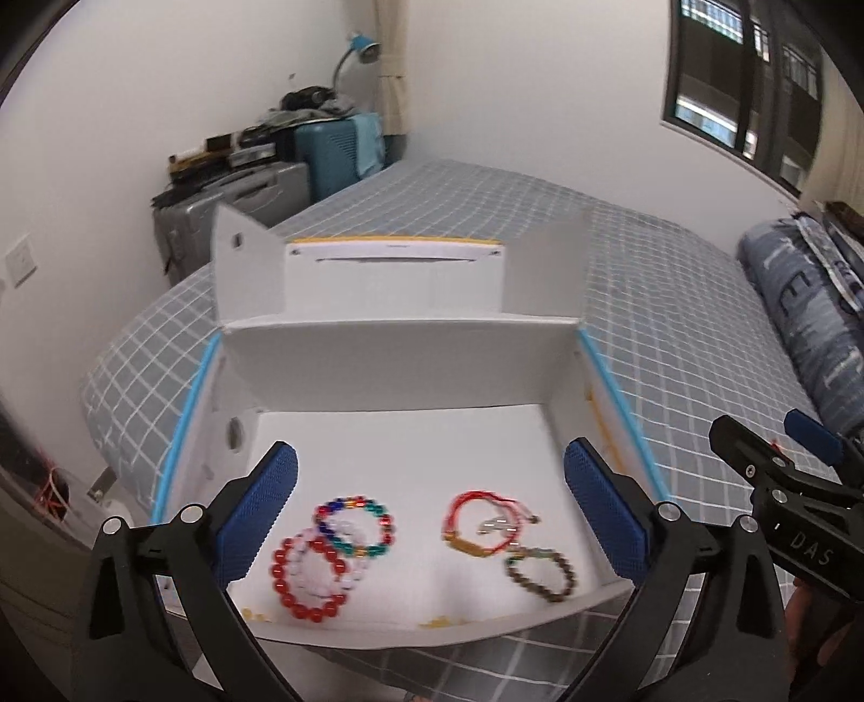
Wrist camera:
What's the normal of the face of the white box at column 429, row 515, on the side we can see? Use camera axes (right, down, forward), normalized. x=0.08, y=-0.72, z=-0.68
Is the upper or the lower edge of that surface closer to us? Lower
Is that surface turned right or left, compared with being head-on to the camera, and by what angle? 5 degrees right
